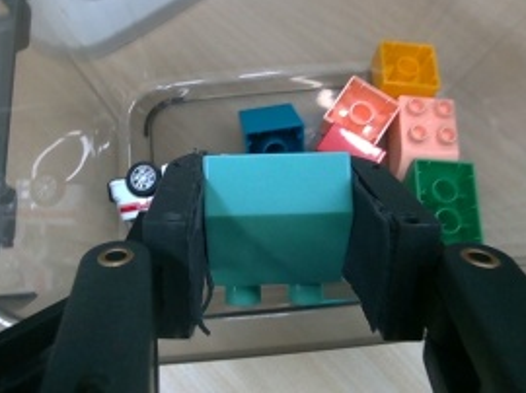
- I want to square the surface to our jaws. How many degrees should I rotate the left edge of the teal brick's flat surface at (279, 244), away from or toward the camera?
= 0 degrees
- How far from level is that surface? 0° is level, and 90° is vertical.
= 40 degrees
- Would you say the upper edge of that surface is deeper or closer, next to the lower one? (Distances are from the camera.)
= closer
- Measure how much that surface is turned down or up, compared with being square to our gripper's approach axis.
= 4 degrees down
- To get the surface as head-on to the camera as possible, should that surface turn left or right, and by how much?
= turn it 6 degrees left
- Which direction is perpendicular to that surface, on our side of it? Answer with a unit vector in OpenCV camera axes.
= (0.06, 0.45, -0.89)
